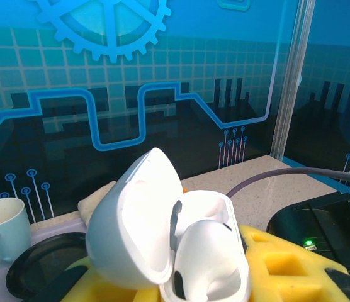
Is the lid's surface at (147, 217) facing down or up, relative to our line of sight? Up.
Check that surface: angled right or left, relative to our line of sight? Right.
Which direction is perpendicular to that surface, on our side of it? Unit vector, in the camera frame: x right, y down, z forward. (0.85, -0.47, -0.22)
